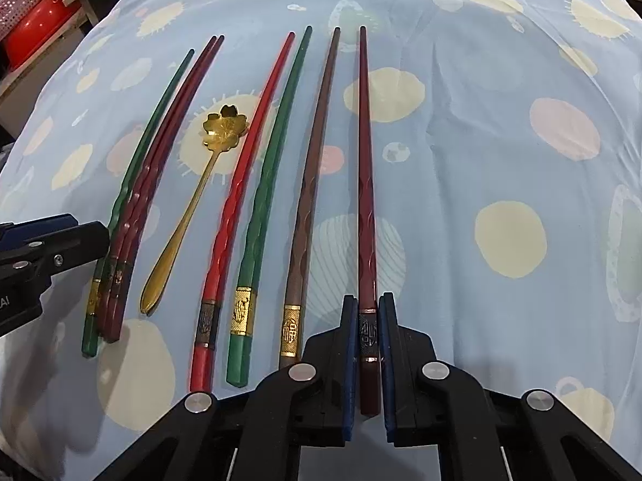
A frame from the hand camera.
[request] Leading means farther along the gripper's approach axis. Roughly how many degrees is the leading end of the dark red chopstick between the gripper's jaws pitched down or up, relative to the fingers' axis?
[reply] 45 degrees up
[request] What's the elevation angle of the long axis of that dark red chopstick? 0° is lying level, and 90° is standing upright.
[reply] 3 degrees
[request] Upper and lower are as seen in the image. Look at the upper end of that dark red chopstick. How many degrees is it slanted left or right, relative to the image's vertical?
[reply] 1 degree left
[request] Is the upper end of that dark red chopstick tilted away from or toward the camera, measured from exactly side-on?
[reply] away
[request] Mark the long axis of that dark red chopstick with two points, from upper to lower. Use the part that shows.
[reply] (362, 26) and (371, 416)
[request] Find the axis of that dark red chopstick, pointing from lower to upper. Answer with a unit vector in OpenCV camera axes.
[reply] x=0.05, y=-0.89, z=0.46
